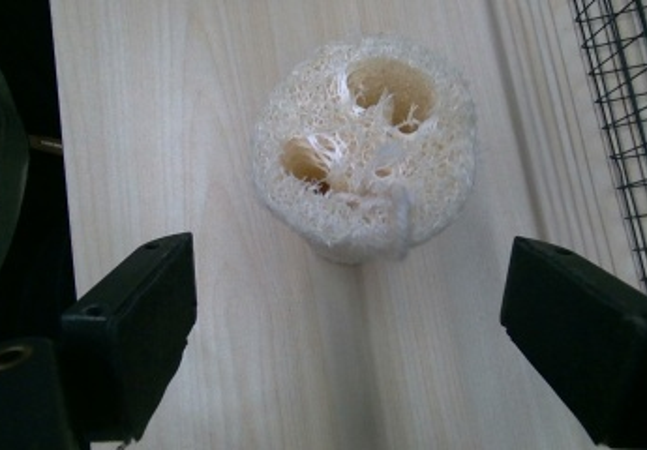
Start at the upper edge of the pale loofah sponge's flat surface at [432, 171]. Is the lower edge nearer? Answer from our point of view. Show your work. Normal (right, down, forward): x=-0.12, y=-0.29, z=-0.95
Result: yes
